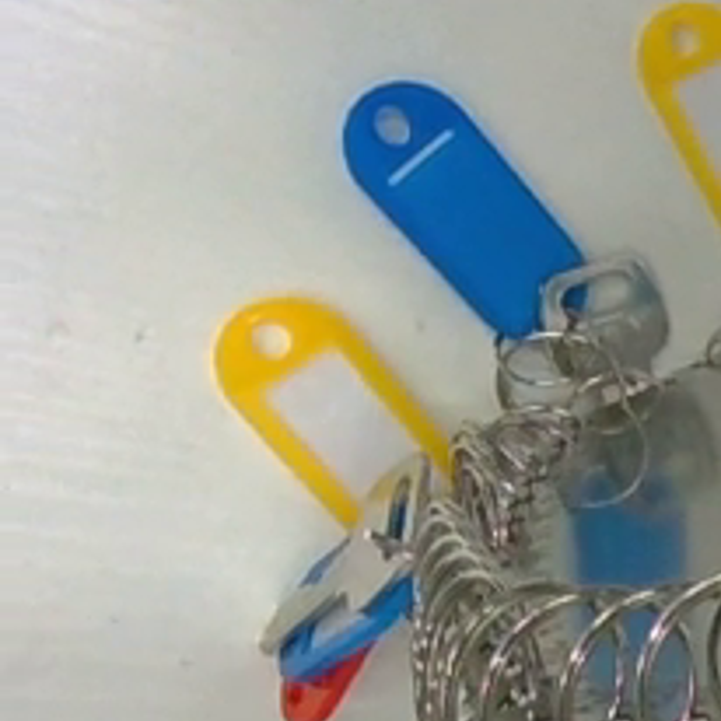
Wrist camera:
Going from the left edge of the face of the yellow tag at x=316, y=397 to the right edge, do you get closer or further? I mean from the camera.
further

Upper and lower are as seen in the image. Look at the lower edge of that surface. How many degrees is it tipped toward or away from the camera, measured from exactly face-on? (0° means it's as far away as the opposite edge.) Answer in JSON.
{"direction": "away", "degrees": 6}

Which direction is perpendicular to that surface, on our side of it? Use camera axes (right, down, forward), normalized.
[0.18, 0.08, -0.98]

